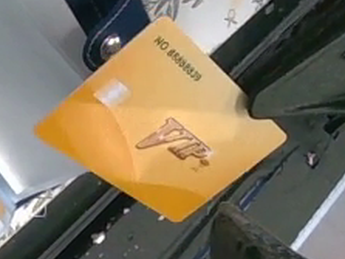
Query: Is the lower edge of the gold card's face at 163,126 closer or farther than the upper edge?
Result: farther
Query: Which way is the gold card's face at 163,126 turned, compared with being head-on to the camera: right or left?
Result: right
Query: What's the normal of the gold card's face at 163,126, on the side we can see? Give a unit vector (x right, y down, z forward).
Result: (0.37, 0.66, -0.65)
